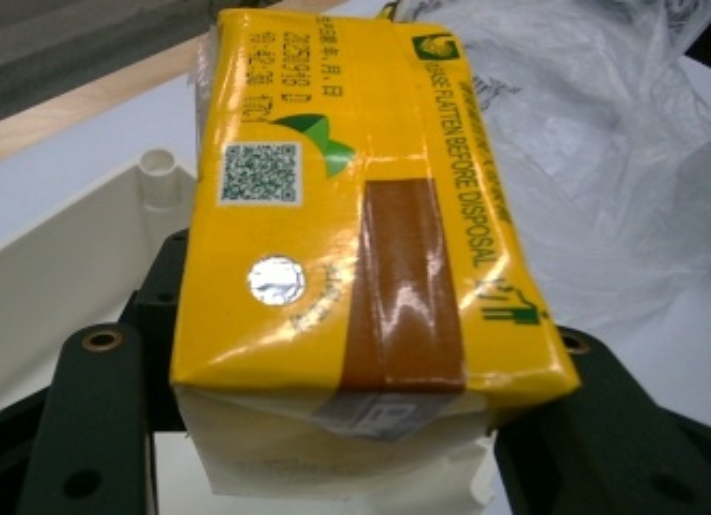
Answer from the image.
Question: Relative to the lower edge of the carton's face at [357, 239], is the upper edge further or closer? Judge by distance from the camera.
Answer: Further

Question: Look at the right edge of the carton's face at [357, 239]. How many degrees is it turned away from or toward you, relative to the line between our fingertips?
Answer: Away from me by 1 degree

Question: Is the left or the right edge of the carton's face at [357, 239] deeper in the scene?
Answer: The right edge

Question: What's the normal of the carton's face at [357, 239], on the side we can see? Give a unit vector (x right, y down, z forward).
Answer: (0.20, -0.47, -0.86)

